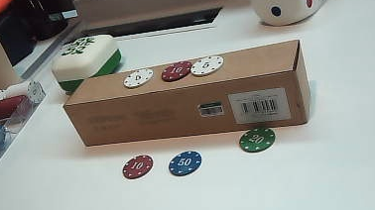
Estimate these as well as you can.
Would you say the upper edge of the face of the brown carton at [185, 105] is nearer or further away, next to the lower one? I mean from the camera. nearer
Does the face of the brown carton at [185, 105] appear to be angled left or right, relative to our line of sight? left
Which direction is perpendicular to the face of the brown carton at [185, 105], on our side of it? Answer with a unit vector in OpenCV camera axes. x=-0.27, y=0.56, z=-0.79
